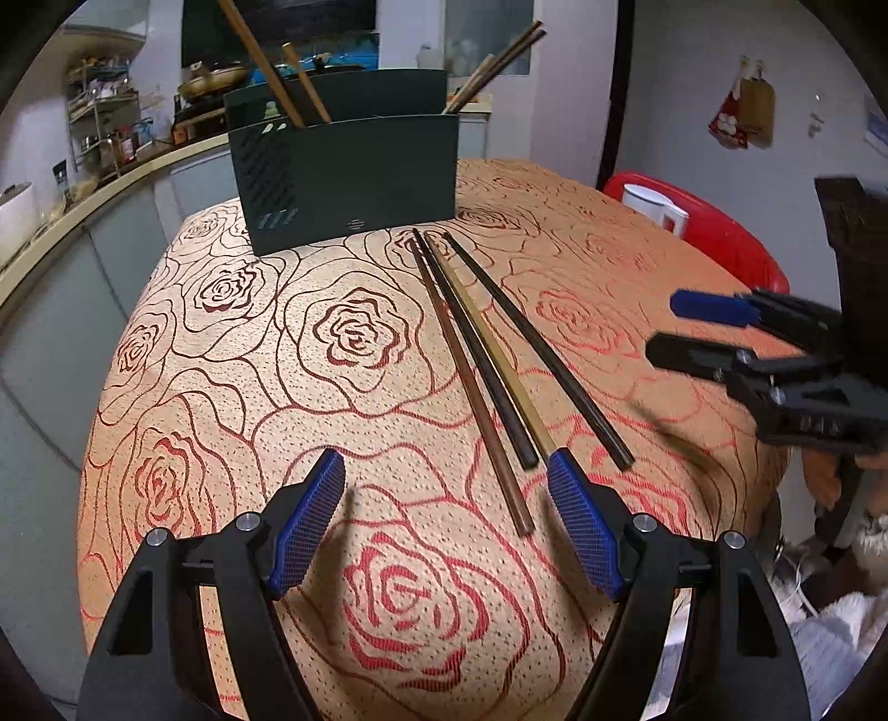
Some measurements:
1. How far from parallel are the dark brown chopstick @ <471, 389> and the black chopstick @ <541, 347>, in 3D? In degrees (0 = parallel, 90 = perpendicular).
5°
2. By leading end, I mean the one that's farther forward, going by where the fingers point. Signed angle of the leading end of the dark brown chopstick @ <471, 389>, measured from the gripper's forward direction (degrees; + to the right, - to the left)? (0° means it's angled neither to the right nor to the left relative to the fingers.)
-16
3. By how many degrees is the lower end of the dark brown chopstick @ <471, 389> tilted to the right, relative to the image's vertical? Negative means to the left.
22
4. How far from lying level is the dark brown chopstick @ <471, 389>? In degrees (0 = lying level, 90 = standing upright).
0°
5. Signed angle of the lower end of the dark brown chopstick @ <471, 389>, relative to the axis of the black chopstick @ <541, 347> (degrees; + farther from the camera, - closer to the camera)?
-1
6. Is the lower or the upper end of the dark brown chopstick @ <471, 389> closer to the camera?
the lower end
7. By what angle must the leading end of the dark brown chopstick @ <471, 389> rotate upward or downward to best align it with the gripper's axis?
turn it downward by 31°
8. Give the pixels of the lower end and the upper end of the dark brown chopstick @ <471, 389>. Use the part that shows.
<528, 534> and <412, 243>
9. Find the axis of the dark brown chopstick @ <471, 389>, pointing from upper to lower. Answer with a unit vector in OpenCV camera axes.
[0.24, 0.69, -0.69]
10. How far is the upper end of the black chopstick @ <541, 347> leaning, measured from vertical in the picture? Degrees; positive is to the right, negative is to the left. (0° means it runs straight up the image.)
-38
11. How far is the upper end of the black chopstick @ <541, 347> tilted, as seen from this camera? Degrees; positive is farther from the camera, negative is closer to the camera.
44
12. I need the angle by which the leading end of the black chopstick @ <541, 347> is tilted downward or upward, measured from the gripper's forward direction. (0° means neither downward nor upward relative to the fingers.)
upward by 30°
